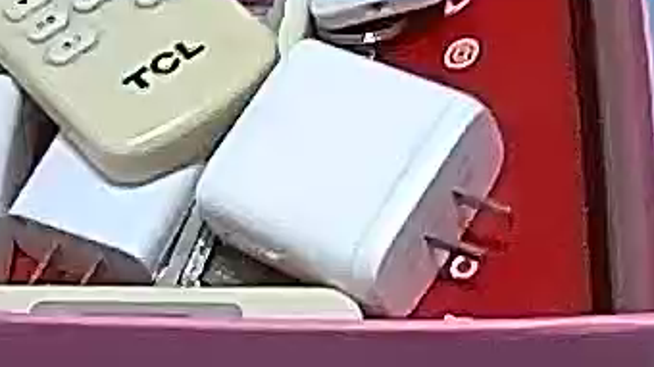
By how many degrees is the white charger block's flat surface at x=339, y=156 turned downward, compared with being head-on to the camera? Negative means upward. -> -34
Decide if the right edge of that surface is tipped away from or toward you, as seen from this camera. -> Toward.
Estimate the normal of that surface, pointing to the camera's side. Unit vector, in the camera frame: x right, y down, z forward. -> x=-0.30, y=-0.52, z=-0.80
